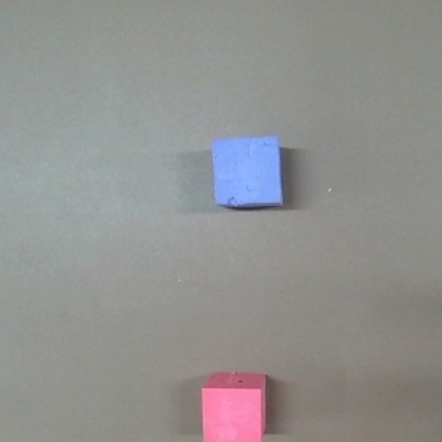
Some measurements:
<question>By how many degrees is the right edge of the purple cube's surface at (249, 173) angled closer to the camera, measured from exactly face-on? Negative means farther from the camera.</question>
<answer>4</answer>
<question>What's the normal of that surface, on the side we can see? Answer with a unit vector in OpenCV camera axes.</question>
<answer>[-0.12, 0.00, -0.99]</answer>
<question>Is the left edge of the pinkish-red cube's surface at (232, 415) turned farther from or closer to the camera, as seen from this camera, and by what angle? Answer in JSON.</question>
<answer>{"direction": "farther", "degrees": 7}</answer>
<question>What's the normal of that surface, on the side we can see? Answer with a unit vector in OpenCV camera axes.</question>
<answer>[-0.14, 0.00, -0.99]</answer>
